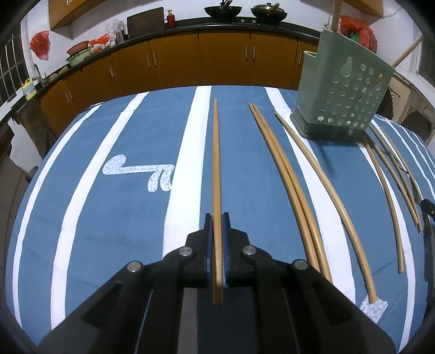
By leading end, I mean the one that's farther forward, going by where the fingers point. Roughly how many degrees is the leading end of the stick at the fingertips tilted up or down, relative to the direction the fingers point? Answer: Up by 35 deg
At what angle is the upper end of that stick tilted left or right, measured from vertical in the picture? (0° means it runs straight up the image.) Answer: Left by 1 deg
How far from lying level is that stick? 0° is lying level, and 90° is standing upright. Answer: 2 deg
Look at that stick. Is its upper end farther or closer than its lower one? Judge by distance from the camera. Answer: Farther
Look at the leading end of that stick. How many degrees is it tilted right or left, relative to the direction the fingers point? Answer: Left by 1 deg
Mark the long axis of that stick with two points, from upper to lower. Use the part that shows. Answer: column 215, row 98 and column 219, row 304
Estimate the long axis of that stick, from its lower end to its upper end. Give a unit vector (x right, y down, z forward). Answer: x=-0.02, y=-0.77, z=0.64
